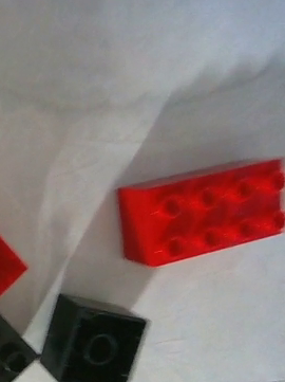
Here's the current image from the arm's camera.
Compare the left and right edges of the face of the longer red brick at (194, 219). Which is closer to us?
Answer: The left edge.
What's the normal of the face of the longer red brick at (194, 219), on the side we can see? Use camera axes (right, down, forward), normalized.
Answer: (0.57, 0.03, -0.82)
